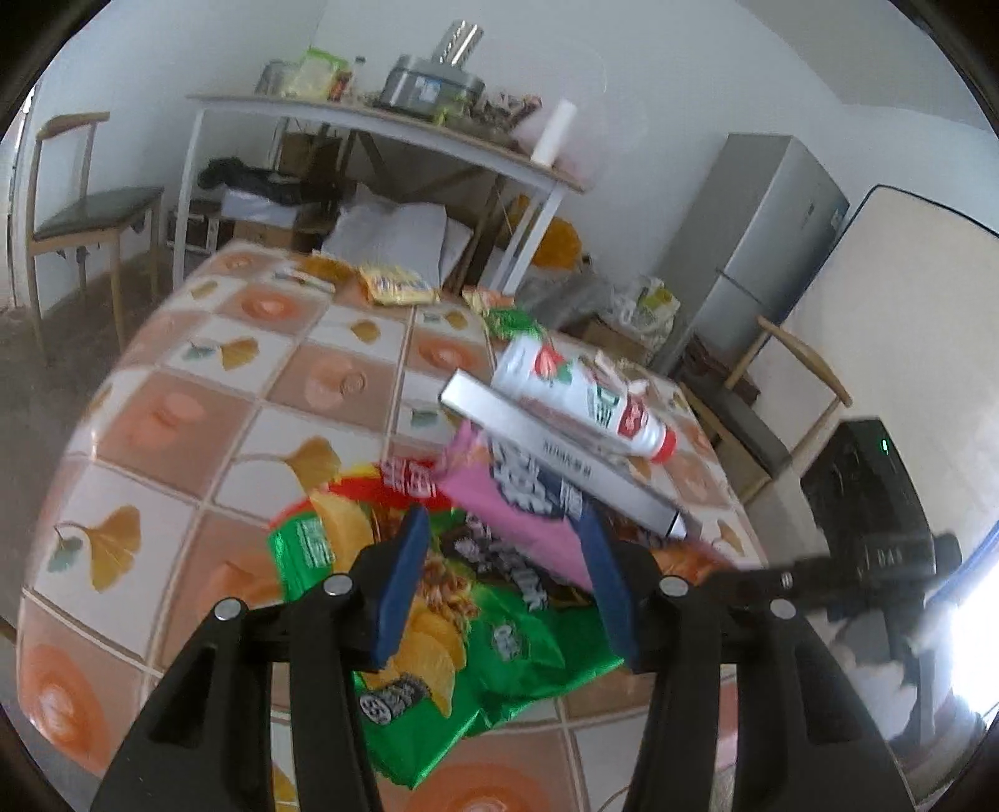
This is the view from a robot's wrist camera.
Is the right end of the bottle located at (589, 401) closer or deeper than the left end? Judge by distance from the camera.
deeper
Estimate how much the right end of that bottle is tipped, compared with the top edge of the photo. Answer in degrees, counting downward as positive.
30
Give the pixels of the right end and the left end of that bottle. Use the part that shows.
(673, 451) and (503, 352)
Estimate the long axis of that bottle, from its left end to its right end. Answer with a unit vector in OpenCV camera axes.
x=0.87, y=0.46, z=0.16
